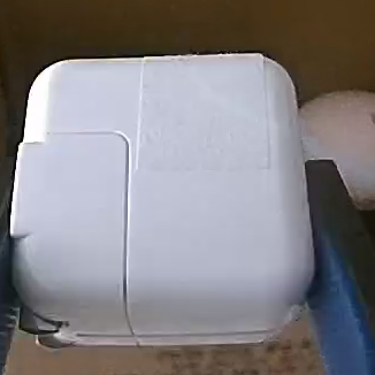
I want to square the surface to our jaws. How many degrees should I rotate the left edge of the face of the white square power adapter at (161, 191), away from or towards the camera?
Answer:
Turn it towards the camera by 1°
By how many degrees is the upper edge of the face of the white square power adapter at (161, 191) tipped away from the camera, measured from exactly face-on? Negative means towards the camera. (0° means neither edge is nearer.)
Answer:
10
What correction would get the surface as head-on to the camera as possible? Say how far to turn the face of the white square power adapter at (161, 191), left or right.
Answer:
0°
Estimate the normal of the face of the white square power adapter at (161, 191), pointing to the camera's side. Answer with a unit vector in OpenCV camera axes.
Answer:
(0.03, -0.18, -0.98)
